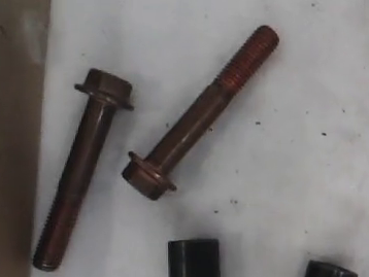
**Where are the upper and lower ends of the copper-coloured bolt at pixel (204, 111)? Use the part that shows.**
(274, 30) and (137, 189)

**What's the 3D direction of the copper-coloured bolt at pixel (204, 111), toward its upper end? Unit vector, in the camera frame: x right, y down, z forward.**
[0.65, -0.75, 0.05]

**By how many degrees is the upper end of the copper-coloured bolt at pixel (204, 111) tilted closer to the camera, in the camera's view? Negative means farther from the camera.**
-6

